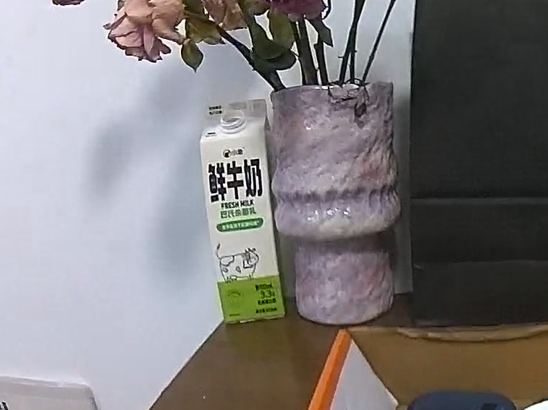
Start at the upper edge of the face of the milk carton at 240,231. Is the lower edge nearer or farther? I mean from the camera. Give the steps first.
Normal (right, down, forward): (-0.09, 0.16, -0.98)
Result: Farther.
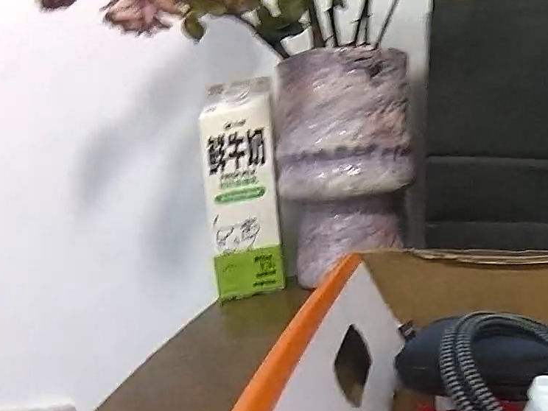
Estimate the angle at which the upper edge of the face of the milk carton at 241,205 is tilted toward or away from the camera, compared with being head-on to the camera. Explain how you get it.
Normal (right, down, forward): (-0.08, 0.08, -0.99)
Result: 4° toward the camera.
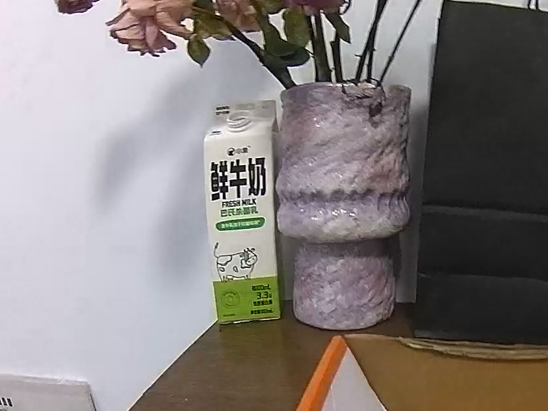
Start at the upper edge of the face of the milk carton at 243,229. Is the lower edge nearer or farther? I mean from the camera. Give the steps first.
Normal (right, down, forward): (-0.12, 0.13, -0.98)
Result: Farther.
